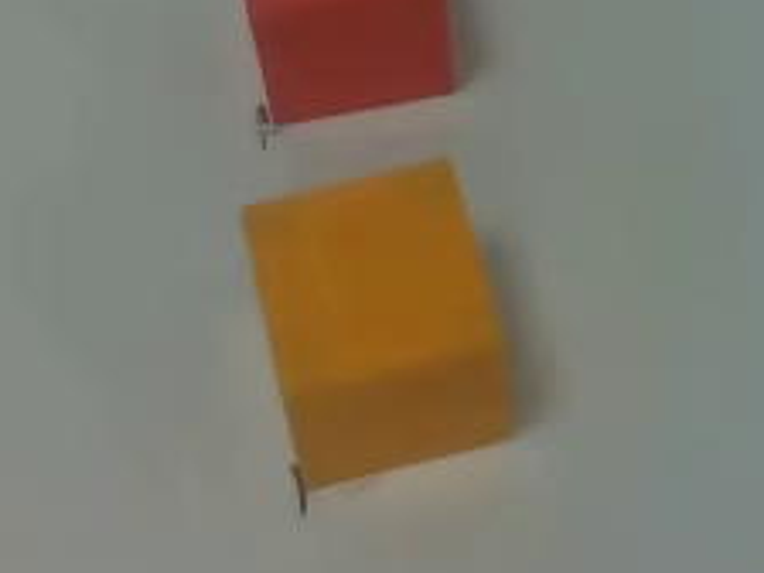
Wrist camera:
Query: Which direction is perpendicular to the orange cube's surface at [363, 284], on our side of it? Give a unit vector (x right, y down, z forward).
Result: x=-0.04, y=-0.51, z=-0.86
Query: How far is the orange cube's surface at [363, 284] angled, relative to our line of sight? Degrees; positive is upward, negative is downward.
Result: 31
